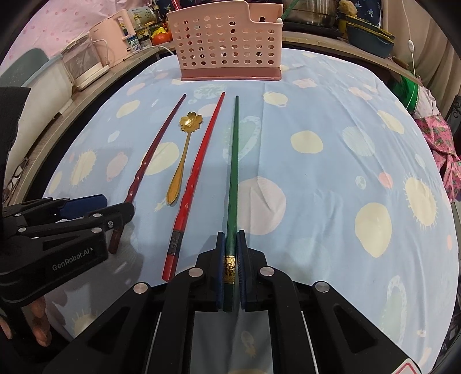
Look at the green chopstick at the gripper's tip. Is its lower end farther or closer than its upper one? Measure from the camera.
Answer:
closer
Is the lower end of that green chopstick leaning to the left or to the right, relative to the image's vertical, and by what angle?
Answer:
2° to the left
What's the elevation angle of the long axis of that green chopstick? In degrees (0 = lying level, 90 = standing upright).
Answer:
2°
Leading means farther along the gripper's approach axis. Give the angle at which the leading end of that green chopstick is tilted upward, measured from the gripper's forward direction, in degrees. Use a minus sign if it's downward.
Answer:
43
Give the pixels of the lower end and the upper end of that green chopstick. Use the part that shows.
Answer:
(227,312) and (237,95)
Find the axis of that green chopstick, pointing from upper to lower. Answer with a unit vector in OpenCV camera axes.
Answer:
(-0.04, 0.83, -0.56)
